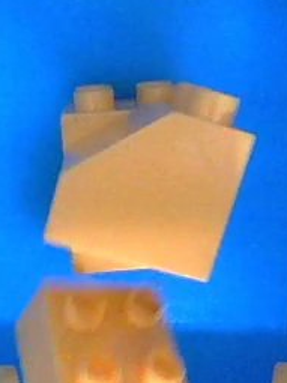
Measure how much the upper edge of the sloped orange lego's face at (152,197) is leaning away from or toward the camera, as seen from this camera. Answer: Toward the camera by 12 deg.
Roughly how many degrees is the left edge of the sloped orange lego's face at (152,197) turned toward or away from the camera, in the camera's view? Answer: Toward the camera by 7 deg.
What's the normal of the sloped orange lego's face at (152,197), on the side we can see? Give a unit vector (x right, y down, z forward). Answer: x=0.11, y=0.20, z=-0.97
